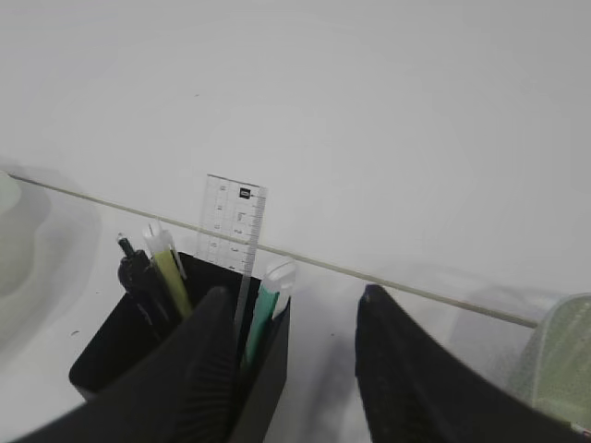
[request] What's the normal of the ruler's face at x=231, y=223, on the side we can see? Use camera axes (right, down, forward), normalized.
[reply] [-0.13, 0.39, -0.91]
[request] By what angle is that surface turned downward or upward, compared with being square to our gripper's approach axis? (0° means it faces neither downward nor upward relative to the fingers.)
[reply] upward by 4 degrees
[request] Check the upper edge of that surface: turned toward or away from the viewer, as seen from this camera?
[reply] toward the viewer
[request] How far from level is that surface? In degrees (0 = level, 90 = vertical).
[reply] 63 degrees
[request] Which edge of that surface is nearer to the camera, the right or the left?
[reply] the right edge
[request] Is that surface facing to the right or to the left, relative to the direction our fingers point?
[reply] to the left
